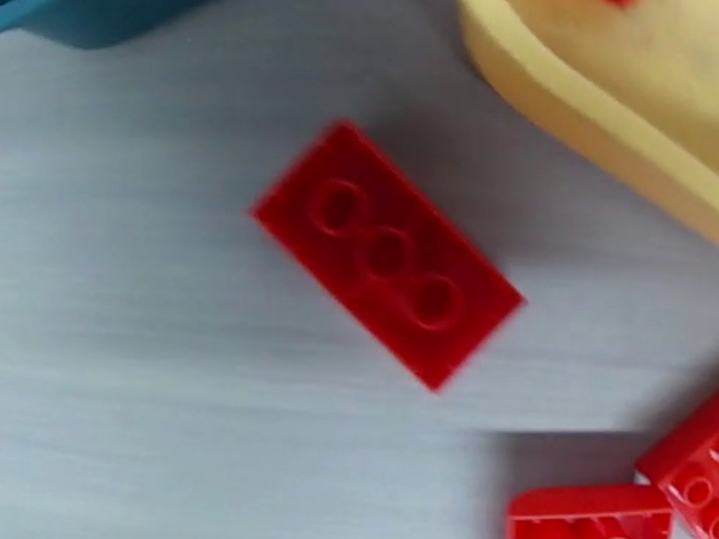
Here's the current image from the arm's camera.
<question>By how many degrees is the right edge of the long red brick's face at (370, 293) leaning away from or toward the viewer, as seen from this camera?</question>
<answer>Toward by 2°</answer>
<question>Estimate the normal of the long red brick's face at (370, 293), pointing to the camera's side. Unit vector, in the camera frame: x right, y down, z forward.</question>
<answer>(-0.05, -0.01, -1.00)</answer>
